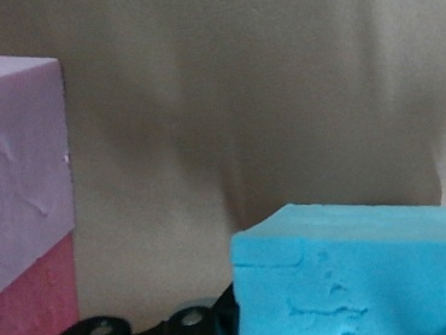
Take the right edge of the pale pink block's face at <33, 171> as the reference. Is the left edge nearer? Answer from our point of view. Yes
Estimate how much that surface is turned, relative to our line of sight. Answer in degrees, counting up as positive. -5
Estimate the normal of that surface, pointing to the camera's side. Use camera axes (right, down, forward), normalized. [0.98, 0.03, -0.20]
